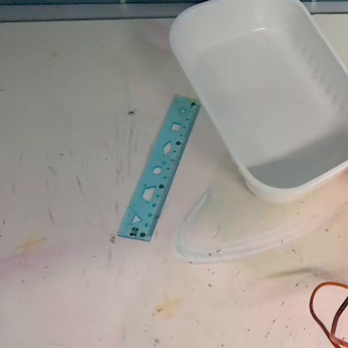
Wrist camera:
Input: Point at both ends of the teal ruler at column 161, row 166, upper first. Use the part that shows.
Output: column 188, row 97 and column 132, row 239
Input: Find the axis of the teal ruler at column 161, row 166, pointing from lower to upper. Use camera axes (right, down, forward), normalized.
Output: [0.29, -0.89, 0.34]
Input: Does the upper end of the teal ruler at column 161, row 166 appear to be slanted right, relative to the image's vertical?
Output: yes
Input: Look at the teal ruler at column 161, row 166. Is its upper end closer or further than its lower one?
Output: further
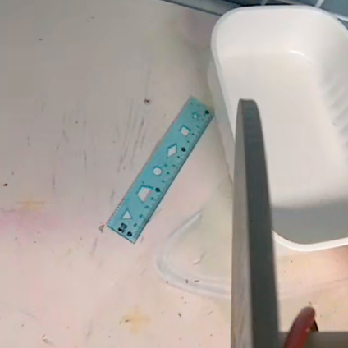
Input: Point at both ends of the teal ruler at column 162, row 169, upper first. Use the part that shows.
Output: column 203, row 104 and column 120, row 236
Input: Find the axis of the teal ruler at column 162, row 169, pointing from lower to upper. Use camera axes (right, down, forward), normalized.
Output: [0.50, -0.76, 0.41]
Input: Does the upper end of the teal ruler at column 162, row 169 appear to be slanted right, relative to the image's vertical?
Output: yes
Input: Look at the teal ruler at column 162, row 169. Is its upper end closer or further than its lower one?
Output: further
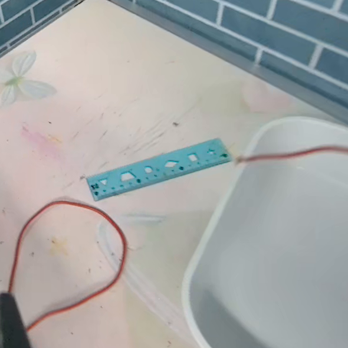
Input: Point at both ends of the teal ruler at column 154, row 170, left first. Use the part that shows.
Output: column 89, row 190 and column 227, row 148
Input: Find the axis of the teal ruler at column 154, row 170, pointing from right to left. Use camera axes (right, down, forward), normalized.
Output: [-0.90, 0.32, -0.31]
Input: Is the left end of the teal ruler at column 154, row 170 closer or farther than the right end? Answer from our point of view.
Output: closer
